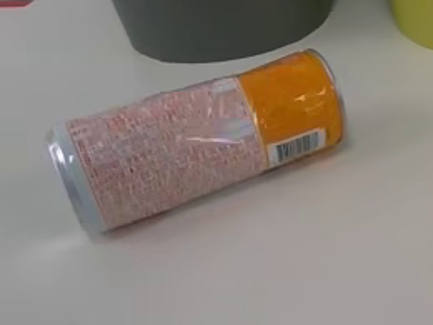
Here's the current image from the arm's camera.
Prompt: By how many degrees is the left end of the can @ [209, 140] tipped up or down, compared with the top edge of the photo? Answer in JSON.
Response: {"direction": "down", "degrees": 21}

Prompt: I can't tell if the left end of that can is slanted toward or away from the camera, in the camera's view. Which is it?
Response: toward

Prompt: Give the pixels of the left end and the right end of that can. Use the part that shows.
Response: [67, 195] and [339, 91]

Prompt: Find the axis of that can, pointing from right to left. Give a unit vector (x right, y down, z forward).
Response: (-0.92, 0.38, -0.14)

